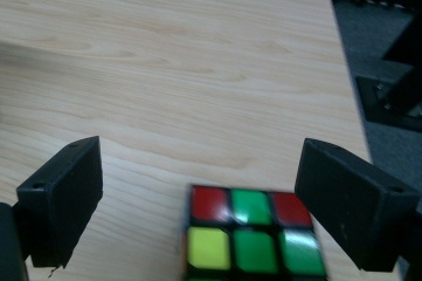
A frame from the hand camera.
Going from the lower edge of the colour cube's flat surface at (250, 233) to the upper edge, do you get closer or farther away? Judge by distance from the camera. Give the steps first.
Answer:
Normal (right, down, forward): x=0.18, y=-0.58, z=-0.79
Result: Farther away.
